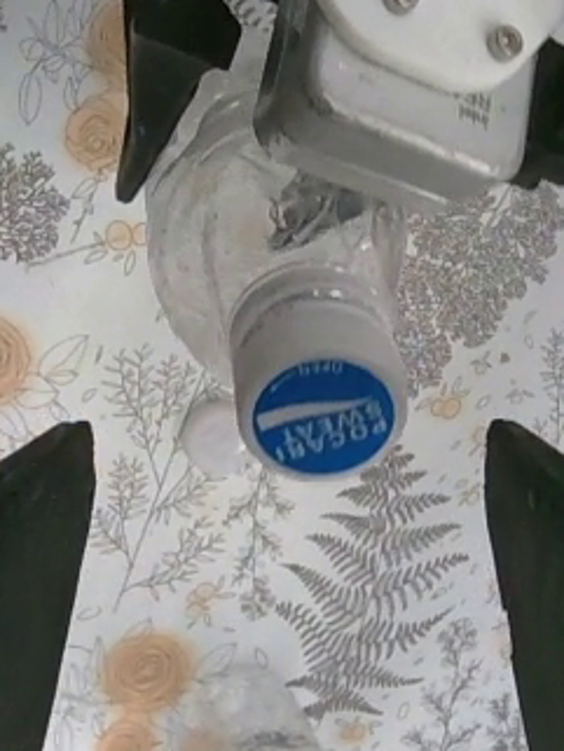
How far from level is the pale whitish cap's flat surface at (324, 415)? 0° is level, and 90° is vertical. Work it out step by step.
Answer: Normal (right, down, forward): [0.02, 0.50, -0.86]
Up: [0.29, 0.26, -0.92]
Result: 21 deg
